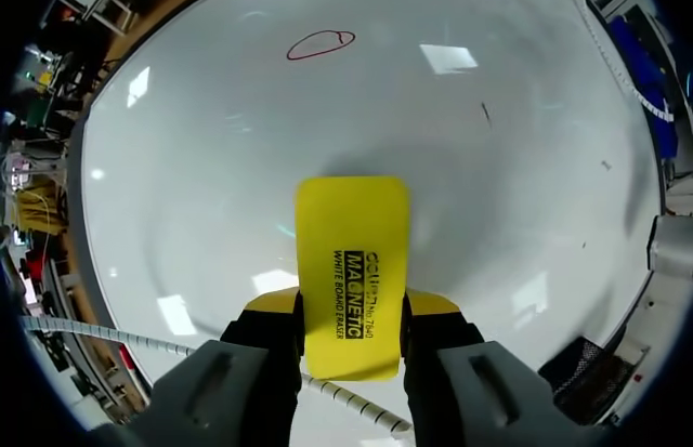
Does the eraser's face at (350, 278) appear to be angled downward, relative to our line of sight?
Yes
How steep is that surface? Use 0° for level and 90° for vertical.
3 degrees
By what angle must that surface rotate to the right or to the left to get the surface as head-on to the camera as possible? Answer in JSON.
{"turn": "none", "degrees": 0}
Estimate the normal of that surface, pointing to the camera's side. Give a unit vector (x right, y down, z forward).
x=-0.02, y=0.11, z=-0.99
